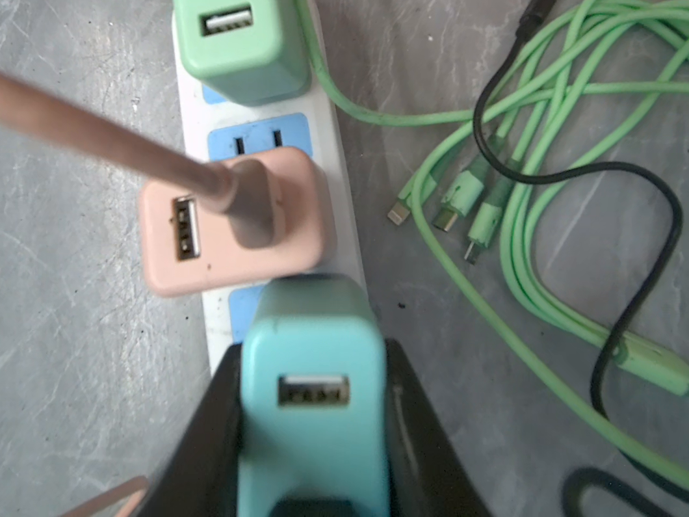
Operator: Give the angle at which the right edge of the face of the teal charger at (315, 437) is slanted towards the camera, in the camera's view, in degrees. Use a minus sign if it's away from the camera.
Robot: -1
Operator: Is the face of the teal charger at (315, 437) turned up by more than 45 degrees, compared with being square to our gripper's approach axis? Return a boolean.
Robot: false
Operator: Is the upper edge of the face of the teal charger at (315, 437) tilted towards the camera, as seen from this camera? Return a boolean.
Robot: true
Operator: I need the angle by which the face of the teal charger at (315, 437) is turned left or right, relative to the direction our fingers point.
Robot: 0 degrees
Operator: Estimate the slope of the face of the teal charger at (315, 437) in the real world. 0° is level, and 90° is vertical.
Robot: 5 degrees
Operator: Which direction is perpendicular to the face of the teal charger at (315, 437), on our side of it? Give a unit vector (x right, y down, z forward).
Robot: [0.07, 0.17, -0.98]
